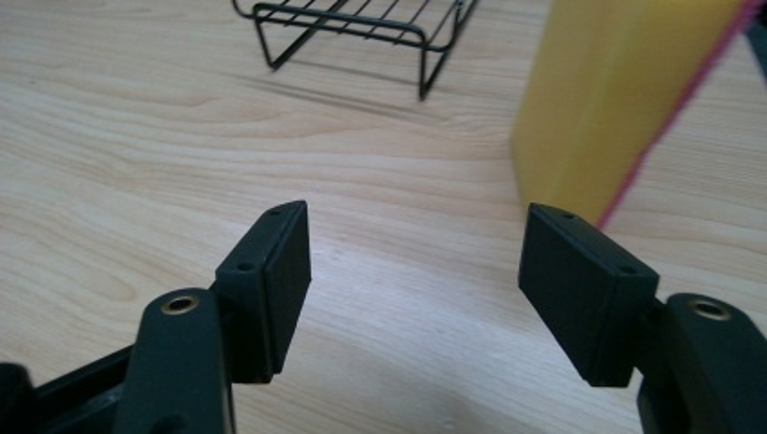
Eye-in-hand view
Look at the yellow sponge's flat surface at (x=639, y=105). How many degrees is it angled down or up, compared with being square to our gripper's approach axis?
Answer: Down by 34°.
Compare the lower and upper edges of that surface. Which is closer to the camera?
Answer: Upper.
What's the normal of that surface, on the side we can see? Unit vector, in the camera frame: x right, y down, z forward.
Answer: x=-0.12, y=0.78, z=-0.61
